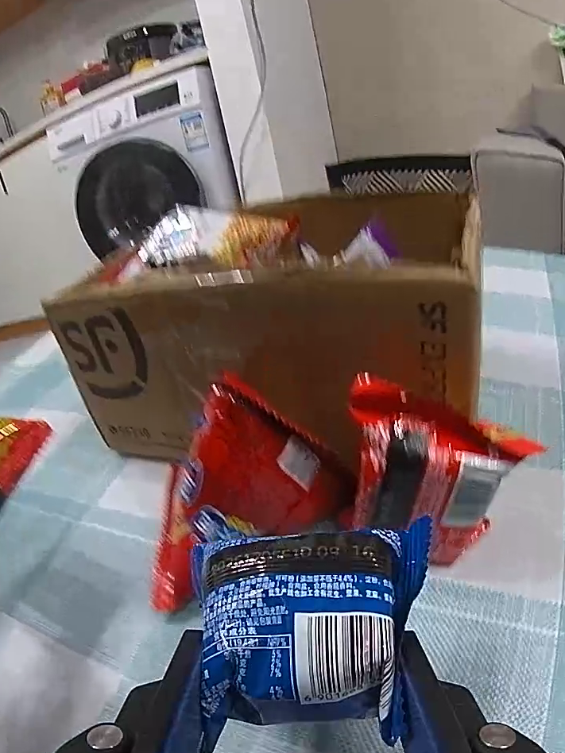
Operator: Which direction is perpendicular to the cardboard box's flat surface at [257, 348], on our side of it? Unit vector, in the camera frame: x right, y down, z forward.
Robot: x=-0.40, y=0.52, z=-0.76
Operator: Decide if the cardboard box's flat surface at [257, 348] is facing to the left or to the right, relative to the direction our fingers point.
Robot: To the left.
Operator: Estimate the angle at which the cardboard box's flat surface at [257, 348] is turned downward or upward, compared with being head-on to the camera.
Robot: Downward by 32 degrees.
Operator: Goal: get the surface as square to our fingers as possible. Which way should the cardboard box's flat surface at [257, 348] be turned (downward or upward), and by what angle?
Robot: Turn it upward by 37 degrees.
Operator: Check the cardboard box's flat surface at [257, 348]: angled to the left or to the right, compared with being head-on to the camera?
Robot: To the left.
